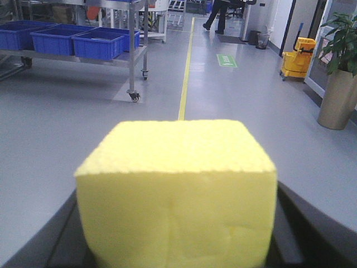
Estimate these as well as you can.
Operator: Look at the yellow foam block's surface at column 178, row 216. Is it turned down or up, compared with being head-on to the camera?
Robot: Down
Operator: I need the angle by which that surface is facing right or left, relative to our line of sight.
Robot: 2° right
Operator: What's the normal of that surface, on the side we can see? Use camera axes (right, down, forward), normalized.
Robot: (0.03, 0.35, -0.94)
